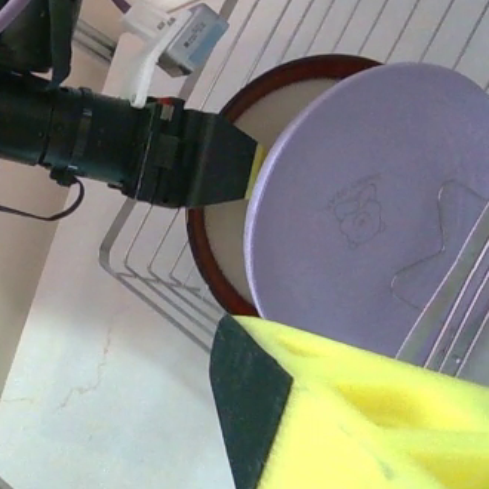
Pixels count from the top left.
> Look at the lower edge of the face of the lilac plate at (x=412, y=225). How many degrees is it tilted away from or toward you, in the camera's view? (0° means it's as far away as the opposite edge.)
Away from me by 10 degrees.
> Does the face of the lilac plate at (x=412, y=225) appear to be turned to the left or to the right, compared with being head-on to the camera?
To the right.
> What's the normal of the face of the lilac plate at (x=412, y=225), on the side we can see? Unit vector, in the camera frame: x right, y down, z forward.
[0.40, 0.18, -0.90]
